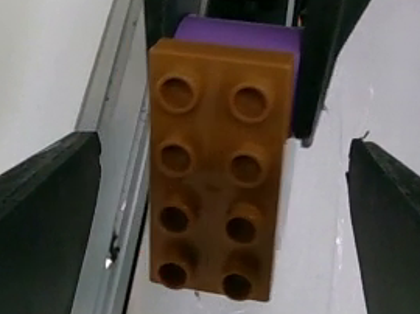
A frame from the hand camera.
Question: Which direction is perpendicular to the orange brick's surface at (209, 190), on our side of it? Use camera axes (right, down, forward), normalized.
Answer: (-0.22, 0.43, -0.88)

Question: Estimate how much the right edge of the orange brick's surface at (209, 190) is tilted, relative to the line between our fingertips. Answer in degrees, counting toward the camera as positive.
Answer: 9

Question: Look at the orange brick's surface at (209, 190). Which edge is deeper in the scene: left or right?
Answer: left

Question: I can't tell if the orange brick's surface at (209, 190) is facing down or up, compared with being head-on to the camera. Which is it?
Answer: down

